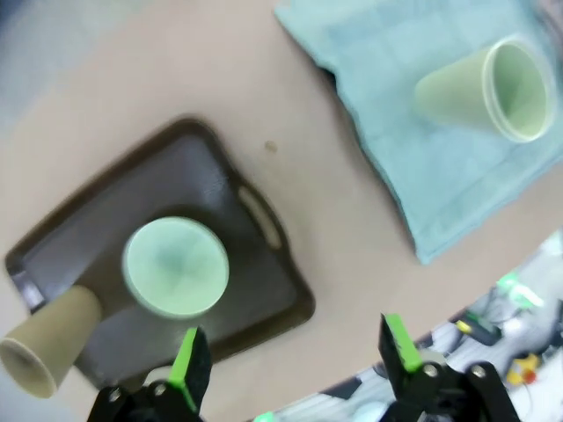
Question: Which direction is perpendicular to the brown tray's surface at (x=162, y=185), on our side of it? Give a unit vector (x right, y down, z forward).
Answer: (0.07, 0.23, -0.97)

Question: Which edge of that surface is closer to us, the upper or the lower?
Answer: The upper edge.

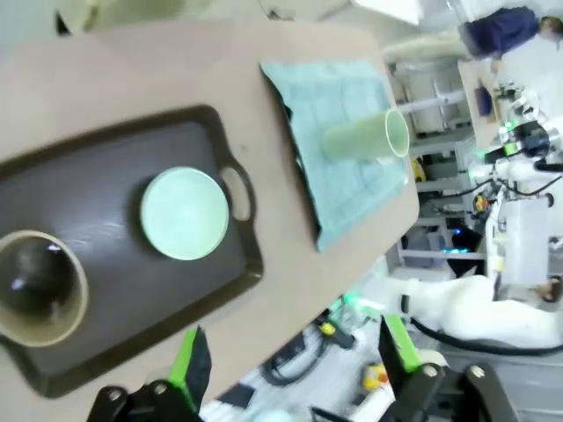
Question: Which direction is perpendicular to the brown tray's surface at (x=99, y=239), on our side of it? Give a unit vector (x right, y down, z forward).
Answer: (0.67, -0.03, -0.74)

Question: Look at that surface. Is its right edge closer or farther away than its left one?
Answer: Farther away.

